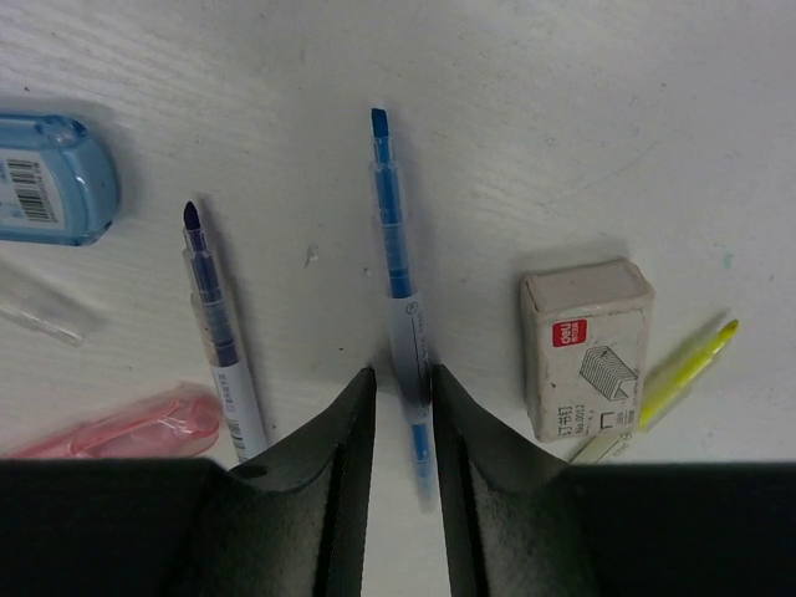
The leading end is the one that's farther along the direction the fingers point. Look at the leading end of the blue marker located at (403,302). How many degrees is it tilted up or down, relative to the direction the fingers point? 74 degrees up
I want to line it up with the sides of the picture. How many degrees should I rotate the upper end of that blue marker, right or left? turn it 8 degrees right
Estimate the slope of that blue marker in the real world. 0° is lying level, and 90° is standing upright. 2 degrees
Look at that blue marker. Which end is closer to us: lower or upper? the upper end
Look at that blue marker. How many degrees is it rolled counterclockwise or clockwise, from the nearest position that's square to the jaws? 6 degrees counterclockwise
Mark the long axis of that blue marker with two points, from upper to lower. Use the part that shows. (376,108) and (430,495)
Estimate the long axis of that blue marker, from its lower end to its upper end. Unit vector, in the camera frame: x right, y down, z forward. [-0.12, -0.83, -0.55]
